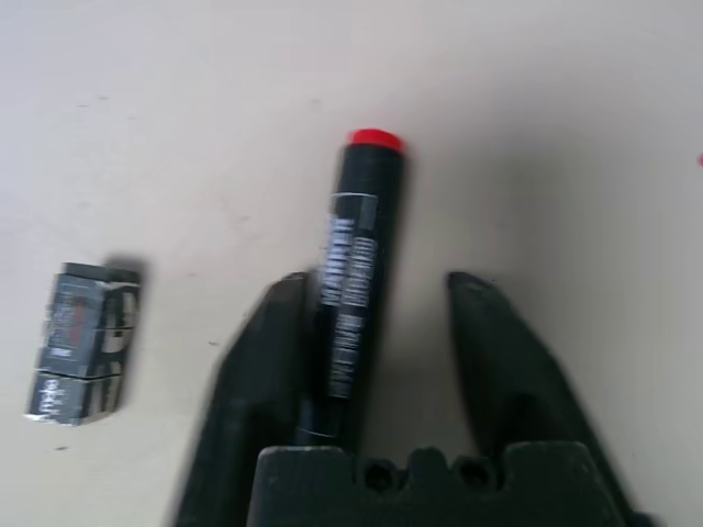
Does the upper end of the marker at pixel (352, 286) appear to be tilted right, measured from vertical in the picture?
yes
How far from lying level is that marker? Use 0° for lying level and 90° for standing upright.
5 degrees
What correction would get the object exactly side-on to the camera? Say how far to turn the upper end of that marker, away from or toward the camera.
turn it toward the camera by 10 degrees
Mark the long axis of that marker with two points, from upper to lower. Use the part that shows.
(379, 129) and (324, 448)
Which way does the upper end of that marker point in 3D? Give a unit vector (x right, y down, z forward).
[0.17, -0.96, 0.21]
